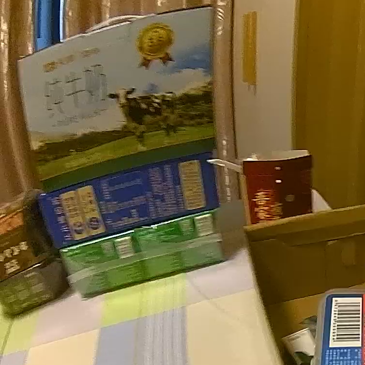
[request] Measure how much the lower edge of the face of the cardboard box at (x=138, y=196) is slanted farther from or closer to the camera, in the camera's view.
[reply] Farther by 25 degrees.
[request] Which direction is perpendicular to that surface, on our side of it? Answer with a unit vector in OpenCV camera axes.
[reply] [-0.01, 0.39, -0.92]
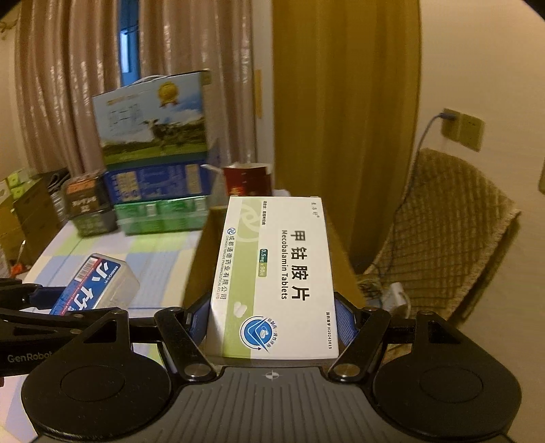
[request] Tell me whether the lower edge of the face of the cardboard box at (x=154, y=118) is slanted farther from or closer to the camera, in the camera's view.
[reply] Farther.
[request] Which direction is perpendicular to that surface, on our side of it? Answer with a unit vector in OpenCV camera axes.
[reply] [0.04, 0.55, -0.84]
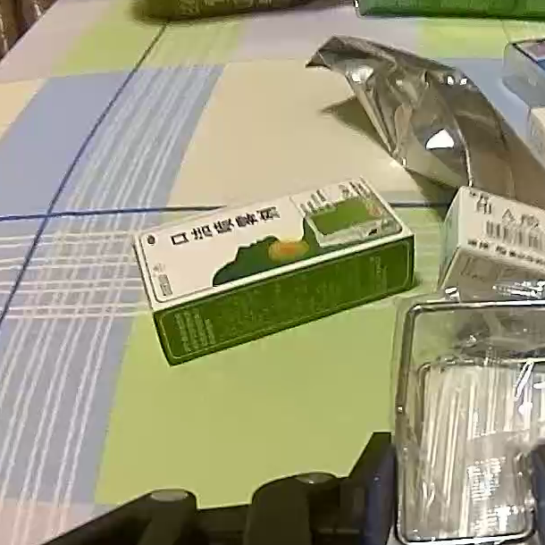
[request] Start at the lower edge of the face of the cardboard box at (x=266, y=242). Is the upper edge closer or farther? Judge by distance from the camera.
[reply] Farther.
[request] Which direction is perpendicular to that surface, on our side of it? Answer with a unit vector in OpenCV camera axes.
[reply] [-0.09, -0.75, -0.65]
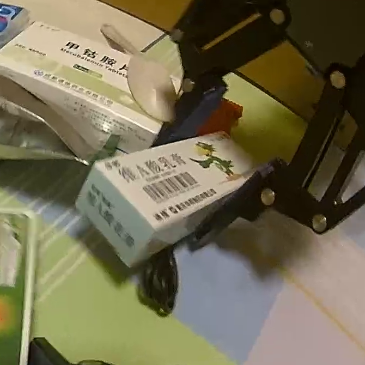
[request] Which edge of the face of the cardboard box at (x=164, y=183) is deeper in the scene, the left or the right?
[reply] Right.
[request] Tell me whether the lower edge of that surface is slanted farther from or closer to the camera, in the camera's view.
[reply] Closer.
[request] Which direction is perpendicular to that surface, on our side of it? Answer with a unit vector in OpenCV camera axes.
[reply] [0.49, -0.69, -0.53]
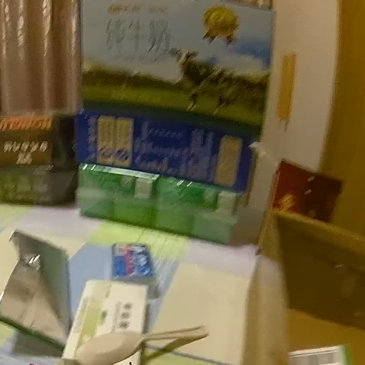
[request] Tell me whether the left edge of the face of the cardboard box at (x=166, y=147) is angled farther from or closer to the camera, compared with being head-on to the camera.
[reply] Farther.
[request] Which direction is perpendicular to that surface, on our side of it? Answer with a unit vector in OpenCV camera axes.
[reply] [-0.15, 0.30, -0.94]
